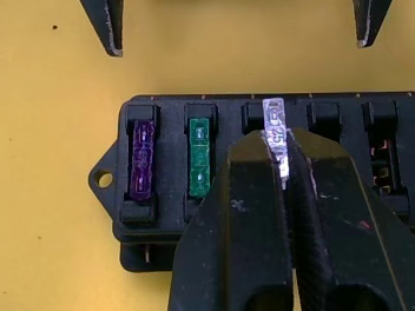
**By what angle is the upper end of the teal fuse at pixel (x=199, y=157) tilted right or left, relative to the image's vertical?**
0 degrees

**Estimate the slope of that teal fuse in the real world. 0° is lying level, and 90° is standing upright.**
3 degrees

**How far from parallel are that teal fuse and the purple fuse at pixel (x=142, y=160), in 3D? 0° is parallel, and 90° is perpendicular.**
6 degrees

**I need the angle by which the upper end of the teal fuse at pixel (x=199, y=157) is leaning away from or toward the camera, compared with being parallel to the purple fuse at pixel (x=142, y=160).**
Toward the camera by 6 degrees

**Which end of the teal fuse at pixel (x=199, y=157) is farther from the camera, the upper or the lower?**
The upper end

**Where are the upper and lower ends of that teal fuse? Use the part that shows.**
(x=199, y=118) and (x=199, y=197)

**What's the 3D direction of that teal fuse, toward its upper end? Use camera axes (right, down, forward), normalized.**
[-0.01, -0.98, 0.18]

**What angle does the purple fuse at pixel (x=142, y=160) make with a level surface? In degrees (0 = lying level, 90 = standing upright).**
3 degrees

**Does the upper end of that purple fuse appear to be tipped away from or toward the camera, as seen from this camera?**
Away from the camera

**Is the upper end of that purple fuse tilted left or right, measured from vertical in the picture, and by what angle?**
Right by 4 degrees

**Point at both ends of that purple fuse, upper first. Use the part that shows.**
(x=144, y=121) and (x=139, y=200)

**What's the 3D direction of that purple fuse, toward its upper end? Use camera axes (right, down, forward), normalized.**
[0.01, -0.96, 0.28]

